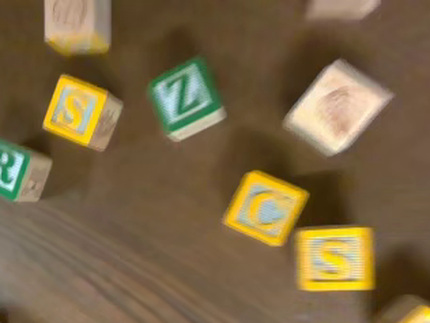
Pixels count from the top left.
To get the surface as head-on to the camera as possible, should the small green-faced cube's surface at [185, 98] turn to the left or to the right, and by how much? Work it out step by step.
Normal (right, down, forward): x=-0.12, y=-0.04, z=-0.99
Result: Turn it right by 11 deg.
